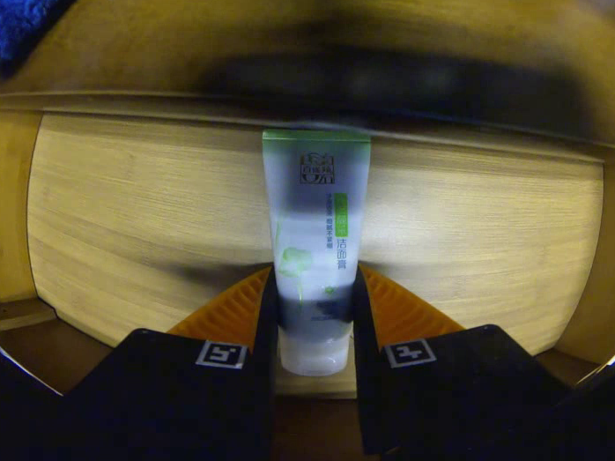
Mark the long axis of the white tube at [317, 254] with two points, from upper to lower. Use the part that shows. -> [321, 129] and [311, 375]
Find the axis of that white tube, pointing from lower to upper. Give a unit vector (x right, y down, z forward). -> x=0.02, y=-0.92, z=-0.39
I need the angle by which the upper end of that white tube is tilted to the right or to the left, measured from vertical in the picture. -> 2 degrees to the right.
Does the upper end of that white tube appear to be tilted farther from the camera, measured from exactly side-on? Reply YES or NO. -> NO
